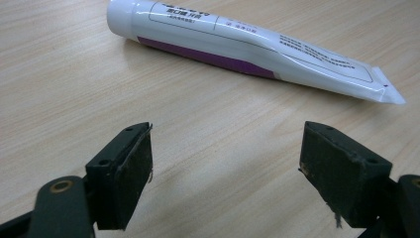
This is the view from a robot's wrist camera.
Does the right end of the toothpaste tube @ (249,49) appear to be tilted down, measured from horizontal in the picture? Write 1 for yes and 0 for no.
1
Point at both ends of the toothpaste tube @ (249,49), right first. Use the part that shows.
(410,93) and (107,11)
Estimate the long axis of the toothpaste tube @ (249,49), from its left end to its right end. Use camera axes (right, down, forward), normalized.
(0.96, 0.28, -0.06)
